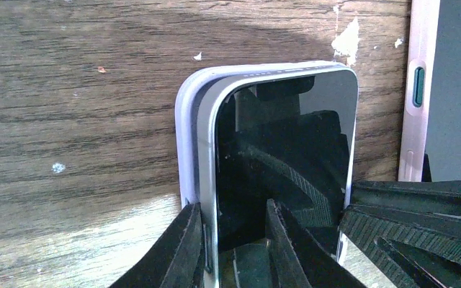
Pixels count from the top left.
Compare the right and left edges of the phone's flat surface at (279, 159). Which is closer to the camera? the left edge
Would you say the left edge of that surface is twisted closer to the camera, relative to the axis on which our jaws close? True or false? true
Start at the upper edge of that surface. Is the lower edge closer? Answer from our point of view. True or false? false
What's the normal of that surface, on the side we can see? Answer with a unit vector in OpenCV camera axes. (0.48, 0.29, -0.83)
